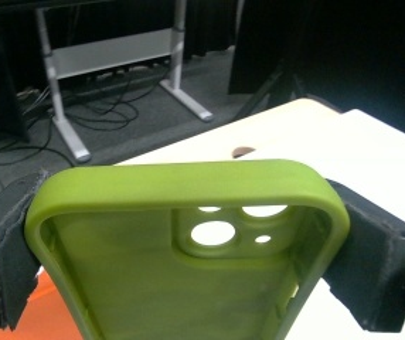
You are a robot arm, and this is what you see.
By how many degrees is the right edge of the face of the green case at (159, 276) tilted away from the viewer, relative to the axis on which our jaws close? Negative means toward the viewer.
0
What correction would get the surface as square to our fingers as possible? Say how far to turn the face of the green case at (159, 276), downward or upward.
Turn it up by 19 deg.
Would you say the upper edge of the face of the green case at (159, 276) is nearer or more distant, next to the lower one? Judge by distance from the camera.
Nearer.
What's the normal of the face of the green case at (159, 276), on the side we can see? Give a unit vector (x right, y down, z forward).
x=0.15, y=0.59, z=-0.79
